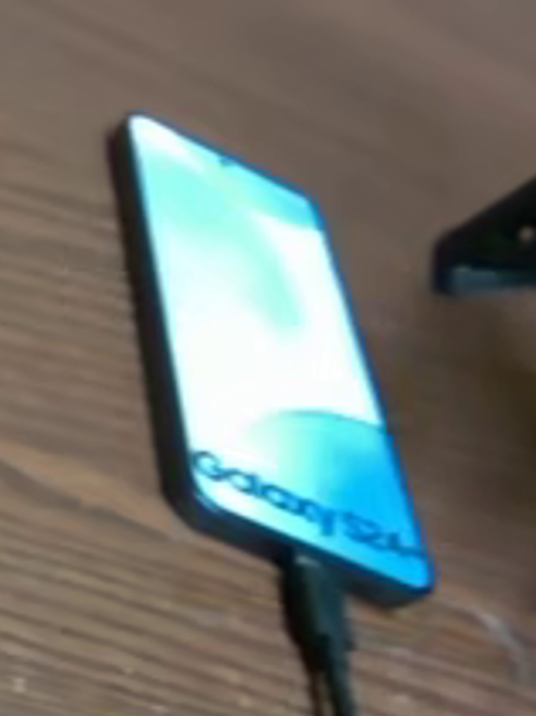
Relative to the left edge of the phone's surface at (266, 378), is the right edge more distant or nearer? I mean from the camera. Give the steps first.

Normal (right, down, forward): [0.67, -0.60, -0.43]
Result: more distant

